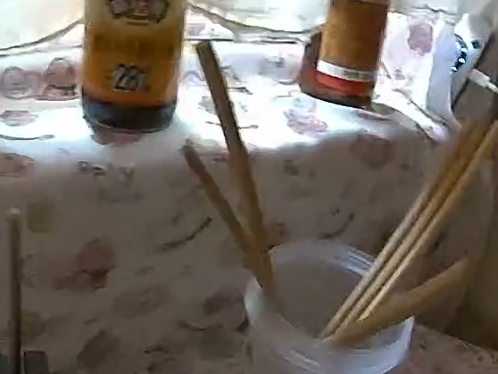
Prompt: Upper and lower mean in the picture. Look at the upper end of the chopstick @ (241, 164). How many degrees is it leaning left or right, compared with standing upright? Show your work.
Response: Ends: upper (201, 41); lower (272, 290)
Axis, lower to upper (right, down, forward): x=-0.22, y=-0.81, z=-0.54
Up: x=0.18, y=-0.88, z=-0.44
Result: 23 degrees left

